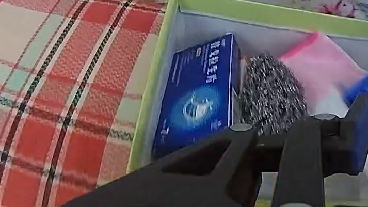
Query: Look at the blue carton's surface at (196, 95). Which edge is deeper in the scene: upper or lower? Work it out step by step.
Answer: Normal (right, down, forward): (-0.47, -0.69, -0.55)
Result: upper
